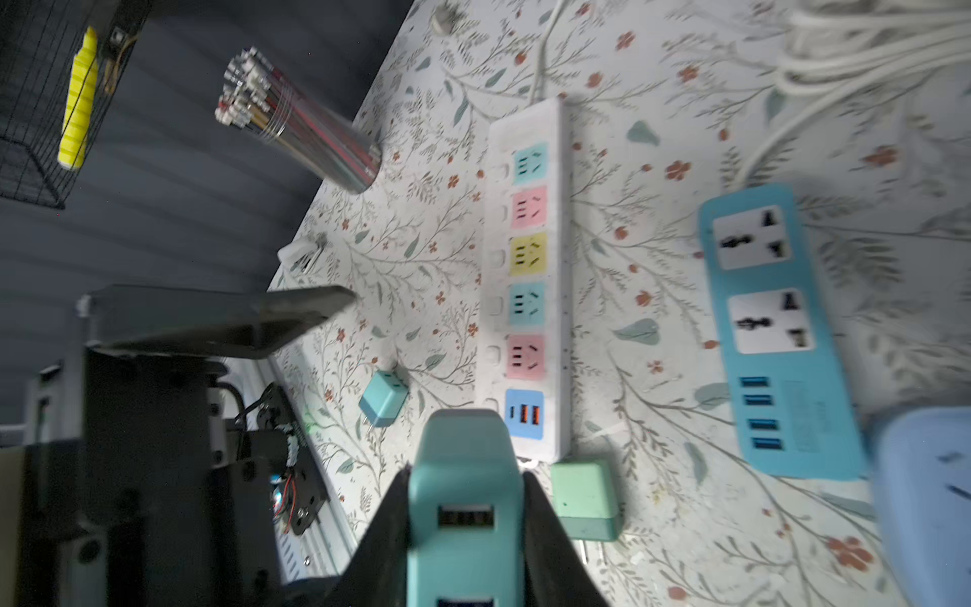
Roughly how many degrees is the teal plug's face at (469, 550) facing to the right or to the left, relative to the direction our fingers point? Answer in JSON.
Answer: {"direction": "none", "degrees": 0}
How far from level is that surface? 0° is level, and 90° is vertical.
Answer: 36 degrees
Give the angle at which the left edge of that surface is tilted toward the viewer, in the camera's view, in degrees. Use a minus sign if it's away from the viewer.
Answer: 1
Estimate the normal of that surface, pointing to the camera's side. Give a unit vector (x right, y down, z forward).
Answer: (0.06, -0.05, -1.00)
